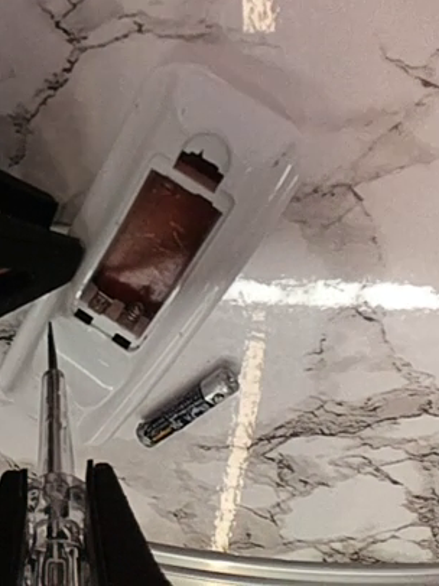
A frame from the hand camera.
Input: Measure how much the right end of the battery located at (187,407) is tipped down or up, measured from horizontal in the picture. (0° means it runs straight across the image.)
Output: 34° up
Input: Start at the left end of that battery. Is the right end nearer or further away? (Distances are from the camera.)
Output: nearer
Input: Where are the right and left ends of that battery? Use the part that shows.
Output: (235,374) and (139,439)
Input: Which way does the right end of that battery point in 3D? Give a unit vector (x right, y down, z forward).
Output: (0.72, -0.60, -0.34)
